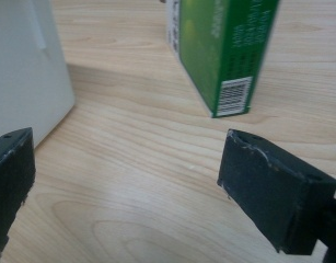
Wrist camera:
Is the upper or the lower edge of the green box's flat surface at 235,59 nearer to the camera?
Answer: Upper
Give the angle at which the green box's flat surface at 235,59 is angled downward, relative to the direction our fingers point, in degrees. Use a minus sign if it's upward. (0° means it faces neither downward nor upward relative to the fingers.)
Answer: 26
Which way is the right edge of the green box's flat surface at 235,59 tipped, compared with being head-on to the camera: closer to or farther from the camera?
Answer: Farther
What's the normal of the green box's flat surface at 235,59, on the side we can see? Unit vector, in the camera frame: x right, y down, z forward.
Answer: x=0.19, y=0.69, z=-0.70
